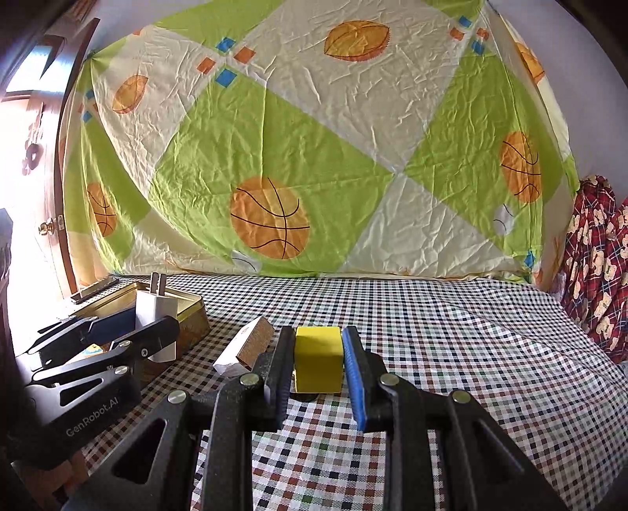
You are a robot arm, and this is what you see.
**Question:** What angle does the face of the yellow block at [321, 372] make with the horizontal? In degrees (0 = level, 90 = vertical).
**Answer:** 84 degrees.

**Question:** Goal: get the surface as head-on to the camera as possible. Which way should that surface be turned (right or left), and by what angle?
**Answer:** Turn it right by 2 degrees.

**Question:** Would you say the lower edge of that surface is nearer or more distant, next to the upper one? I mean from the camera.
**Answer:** More distant.

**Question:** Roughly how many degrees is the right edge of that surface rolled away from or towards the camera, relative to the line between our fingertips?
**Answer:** Towards by 2 degrees.

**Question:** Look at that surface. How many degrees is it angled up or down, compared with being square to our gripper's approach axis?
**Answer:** Down by 11 degrees.

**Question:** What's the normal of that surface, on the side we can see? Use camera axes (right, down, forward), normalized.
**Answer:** (-0.05, 0.38, -0.92)

